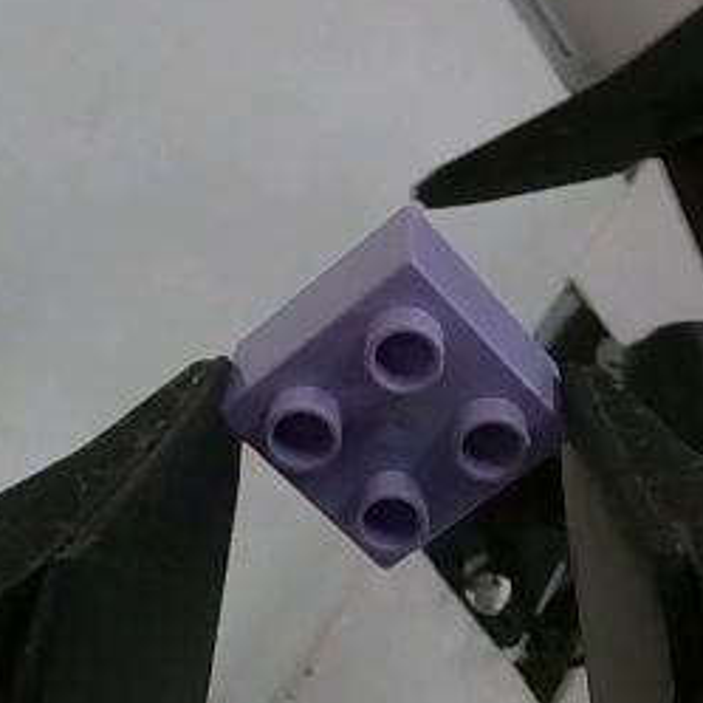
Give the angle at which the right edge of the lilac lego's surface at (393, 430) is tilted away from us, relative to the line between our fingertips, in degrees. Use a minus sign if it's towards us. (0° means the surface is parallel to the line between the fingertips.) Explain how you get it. Normal (right, down, forward): [-0.06, 0.46, -0.88]
Line between the fingertips: [1.00, 0.00, -0.08]
Result: 1
